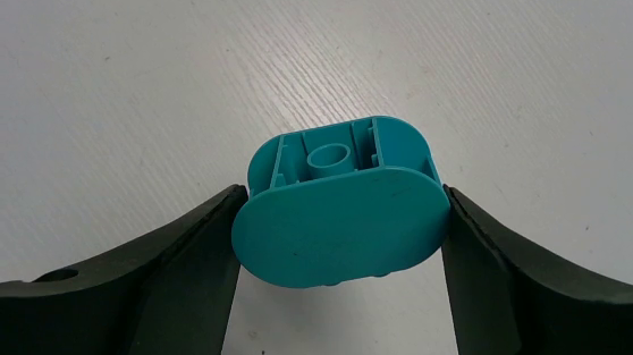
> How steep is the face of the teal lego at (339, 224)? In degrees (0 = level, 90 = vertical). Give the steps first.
Normal (right, down, forward): [-0.01, 0.57, -0.82]
Up: [0.08, -0.09, -0.99]
Result: 40 degrees.
